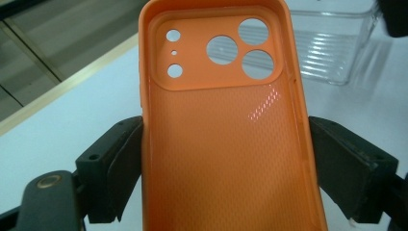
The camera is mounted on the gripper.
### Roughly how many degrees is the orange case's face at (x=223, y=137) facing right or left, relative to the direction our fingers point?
Left by 1 degree

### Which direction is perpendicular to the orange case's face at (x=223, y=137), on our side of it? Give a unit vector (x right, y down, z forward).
(-0.02, -0.19, -0.98)

